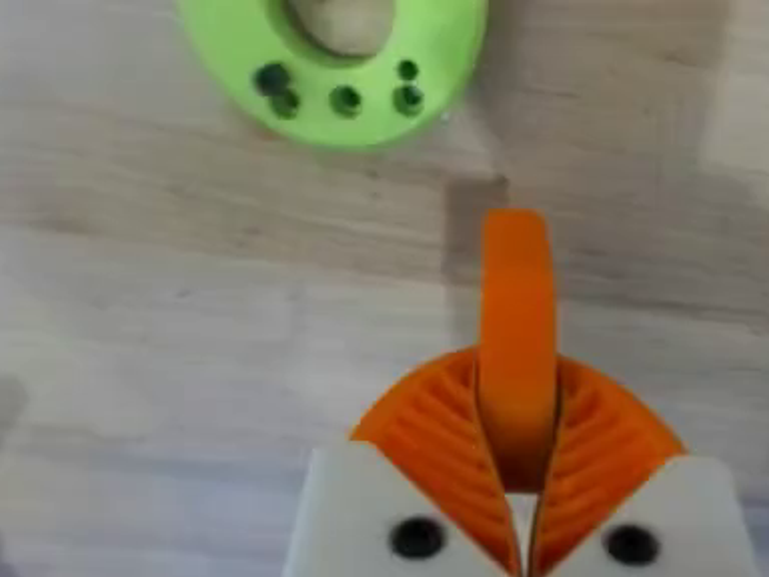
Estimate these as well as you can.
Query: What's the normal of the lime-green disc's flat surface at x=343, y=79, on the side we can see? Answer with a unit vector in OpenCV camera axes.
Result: (-0.15, 0.48, -0.86)
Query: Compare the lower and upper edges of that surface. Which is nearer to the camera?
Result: upper
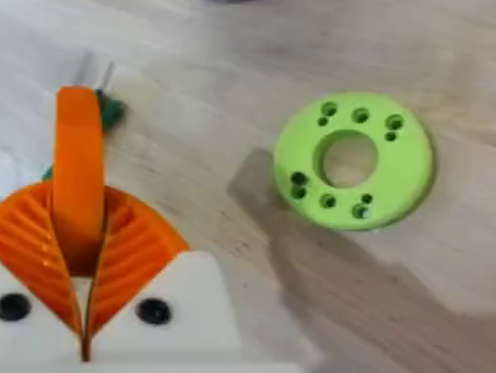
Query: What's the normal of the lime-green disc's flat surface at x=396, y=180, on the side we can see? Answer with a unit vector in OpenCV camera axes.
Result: (-0.34, -0.16, -0.93)
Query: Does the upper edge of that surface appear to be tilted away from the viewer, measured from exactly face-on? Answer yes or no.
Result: yes
